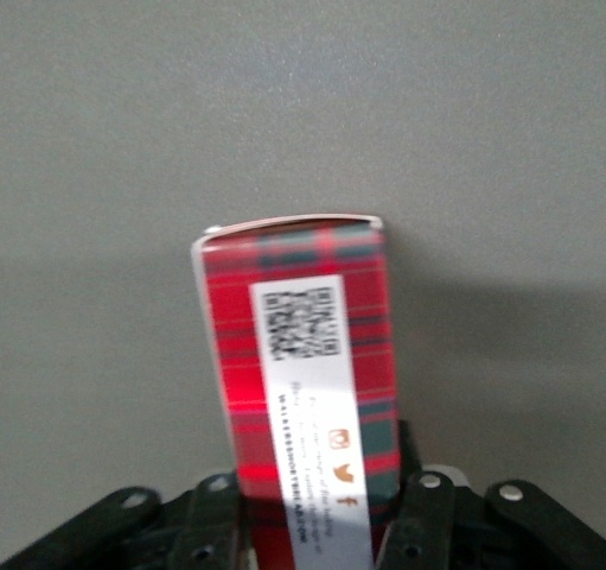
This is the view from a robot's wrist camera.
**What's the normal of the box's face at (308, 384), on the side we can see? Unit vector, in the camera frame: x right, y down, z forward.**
[-0.18, 0.22, -0.96]

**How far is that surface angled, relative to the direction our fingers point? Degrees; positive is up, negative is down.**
-4

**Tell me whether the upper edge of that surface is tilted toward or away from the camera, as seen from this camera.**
toward

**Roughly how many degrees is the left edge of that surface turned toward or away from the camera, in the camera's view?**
away by 10°

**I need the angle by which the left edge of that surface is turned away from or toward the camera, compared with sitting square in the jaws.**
away by 3°

